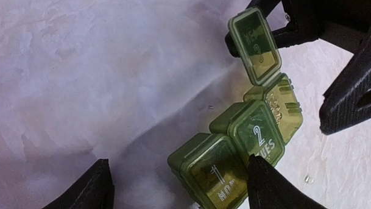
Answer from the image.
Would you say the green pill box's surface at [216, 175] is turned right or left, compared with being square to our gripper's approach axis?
right
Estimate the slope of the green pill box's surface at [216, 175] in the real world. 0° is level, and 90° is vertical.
10°
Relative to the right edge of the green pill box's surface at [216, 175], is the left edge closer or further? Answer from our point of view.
closer
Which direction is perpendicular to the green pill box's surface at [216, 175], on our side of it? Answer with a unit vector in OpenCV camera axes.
[0.38, -0.02, -0.92]
